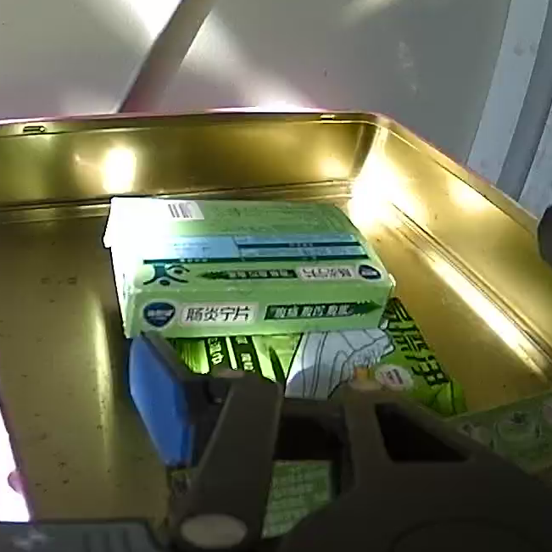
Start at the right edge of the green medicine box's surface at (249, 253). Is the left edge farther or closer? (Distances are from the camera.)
closer
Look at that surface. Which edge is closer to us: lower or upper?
the lower edge
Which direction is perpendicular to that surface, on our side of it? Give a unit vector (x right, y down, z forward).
(0.21, -0.80, -0.56)
